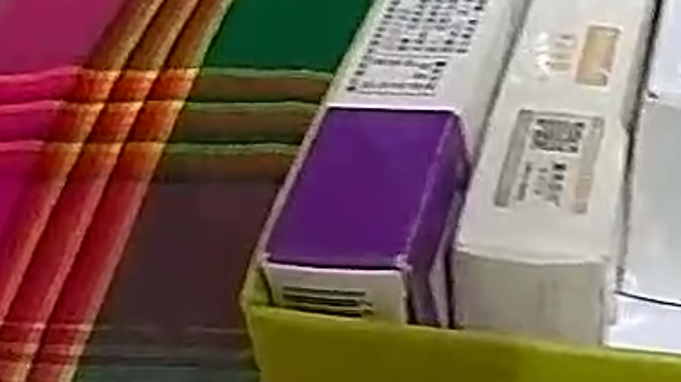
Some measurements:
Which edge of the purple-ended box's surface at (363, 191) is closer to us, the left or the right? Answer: The right edge
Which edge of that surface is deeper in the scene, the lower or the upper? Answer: The upper edge
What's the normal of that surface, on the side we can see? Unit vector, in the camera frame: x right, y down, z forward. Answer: x=-0.17, y=-0.74, z=-0.65
